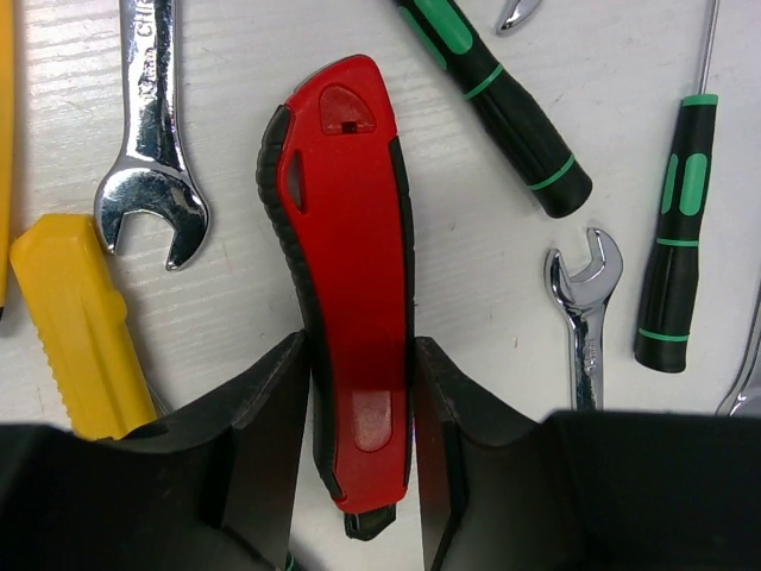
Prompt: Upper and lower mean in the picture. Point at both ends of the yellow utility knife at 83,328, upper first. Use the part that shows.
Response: 42,215 and 123,435

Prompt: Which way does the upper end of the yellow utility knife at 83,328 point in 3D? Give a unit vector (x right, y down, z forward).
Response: [-0.18, -0.95, -0.25]

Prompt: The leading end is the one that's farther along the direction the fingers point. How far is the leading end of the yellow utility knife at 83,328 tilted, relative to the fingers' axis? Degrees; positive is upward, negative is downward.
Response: 55

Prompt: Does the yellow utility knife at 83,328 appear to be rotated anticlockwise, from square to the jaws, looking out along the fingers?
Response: yes

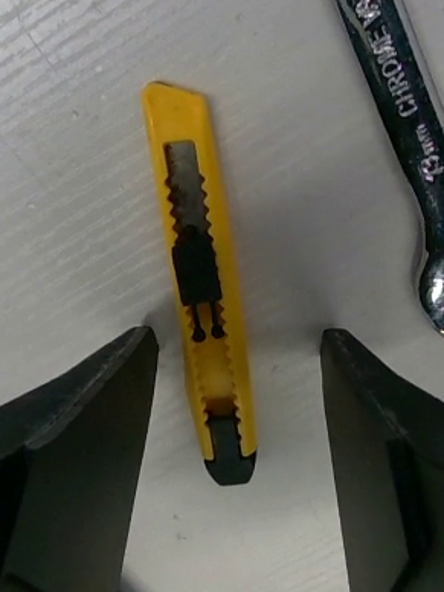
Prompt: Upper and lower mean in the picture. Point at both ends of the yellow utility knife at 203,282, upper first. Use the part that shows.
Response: 173,80 and 234,484

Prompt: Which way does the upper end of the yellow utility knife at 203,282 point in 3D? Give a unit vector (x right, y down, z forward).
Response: [-0.13, -0.91, -0.40]

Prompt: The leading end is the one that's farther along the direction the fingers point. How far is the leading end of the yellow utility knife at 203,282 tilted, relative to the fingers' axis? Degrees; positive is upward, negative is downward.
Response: 61

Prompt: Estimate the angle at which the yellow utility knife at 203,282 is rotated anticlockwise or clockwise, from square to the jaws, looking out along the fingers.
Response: anticlockwise by 7°

